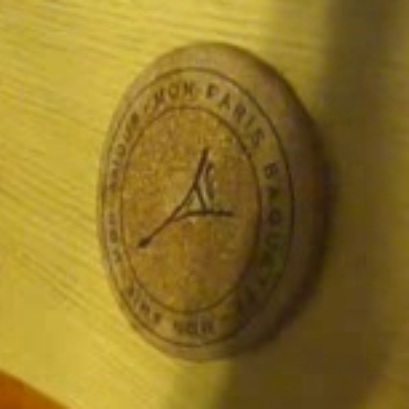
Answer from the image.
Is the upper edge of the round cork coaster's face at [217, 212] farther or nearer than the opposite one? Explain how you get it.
Normal (right, down, forward): (-0.80, 0.10, -0.59)
Result: Nearer

